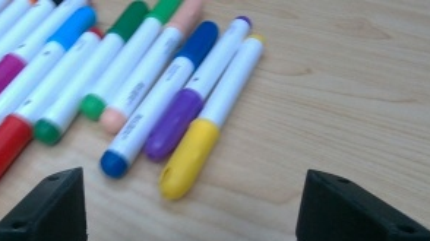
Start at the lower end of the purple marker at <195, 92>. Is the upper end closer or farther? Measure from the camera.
Farther.

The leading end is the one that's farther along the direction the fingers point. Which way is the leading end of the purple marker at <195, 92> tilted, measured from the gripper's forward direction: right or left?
Right.

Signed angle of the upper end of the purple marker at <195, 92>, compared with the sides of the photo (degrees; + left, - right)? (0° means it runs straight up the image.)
-35

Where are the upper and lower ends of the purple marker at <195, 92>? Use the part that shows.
<247, 18> and <149, 158>

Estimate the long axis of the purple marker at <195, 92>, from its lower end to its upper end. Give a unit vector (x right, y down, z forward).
(0.39, -0.64, 0.66)

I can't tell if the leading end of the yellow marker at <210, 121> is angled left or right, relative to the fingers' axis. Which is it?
Right.

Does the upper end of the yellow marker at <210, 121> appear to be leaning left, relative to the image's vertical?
No.

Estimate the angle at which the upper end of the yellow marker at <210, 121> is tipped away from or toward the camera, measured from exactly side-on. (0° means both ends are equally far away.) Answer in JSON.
{"direction": "away", "degrees": 47}

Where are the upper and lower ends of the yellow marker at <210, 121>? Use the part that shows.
<259, 35> and <166, 198>

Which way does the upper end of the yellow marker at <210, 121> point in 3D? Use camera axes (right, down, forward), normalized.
(0.35, -0.64, 0.69)

